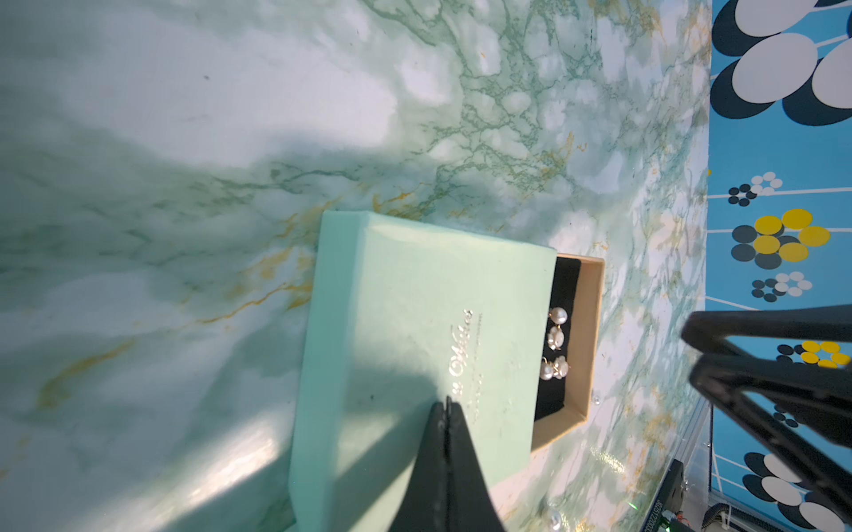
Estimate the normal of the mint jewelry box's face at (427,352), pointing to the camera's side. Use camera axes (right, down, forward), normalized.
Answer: (0.58, 0.11, -0.81)
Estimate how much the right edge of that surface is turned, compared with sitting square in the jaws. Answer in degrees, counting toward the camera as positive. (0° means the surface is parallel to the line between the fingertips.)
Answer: -37
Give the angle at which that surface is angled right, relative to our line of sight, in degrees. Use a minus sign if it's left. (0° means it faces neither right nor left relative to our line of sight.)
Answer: 38
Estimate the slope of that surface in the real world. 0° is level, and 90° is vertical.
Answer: 1°
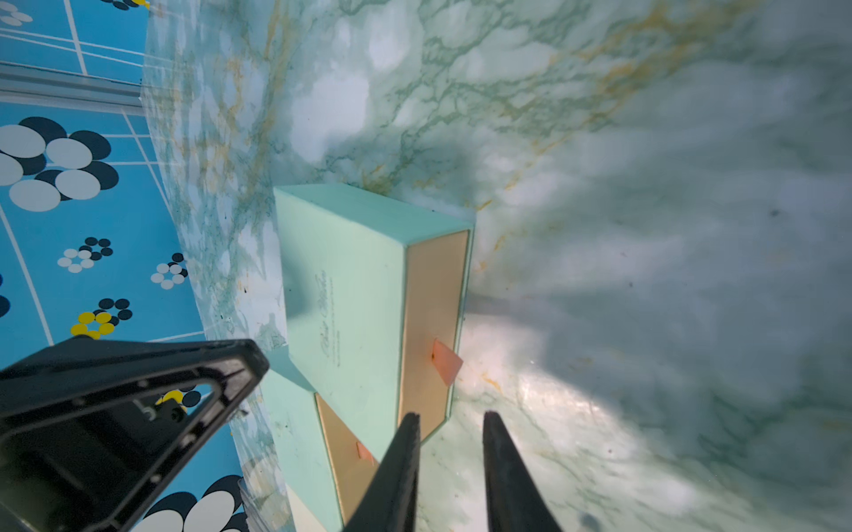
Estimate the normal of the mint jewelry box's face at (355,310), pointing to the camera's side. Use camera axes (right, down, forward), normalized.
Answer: (-0.68, 0.21, -0.70)
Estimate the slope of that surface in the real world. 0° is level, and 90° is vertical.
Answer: 0°
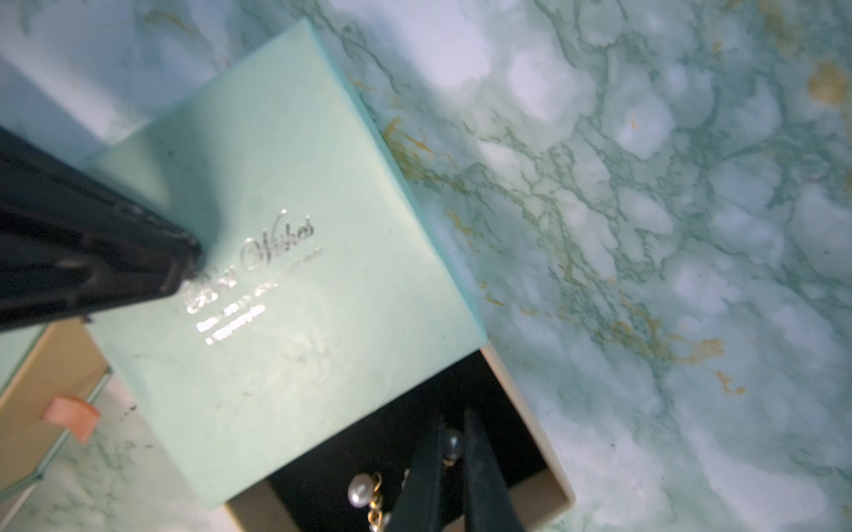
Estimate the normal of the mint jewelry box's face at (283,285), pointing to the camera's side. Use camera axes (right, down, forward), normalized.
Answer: (-0.04, 0.08, -1.00)
